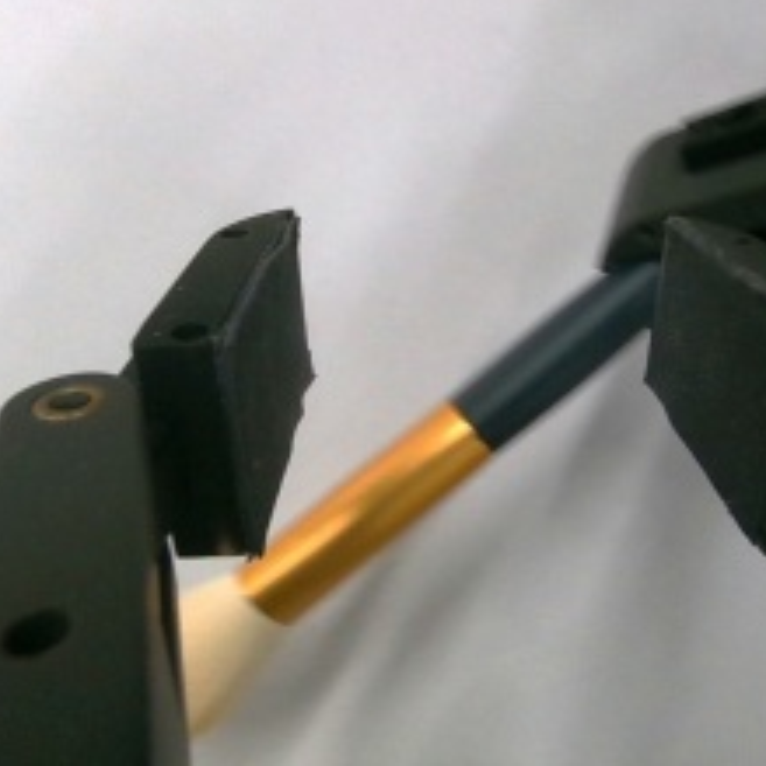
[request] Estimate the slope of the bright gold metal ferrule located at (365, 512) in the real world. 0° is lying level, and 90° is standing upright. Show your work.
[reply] Ends: left (252, 602); right (471, 428)
Axis, right to left (right, down, forward): [-0.77, 0.62, 0.13]
Up: [-0.07, -0.22, -0.97]
Result: 12 degrees
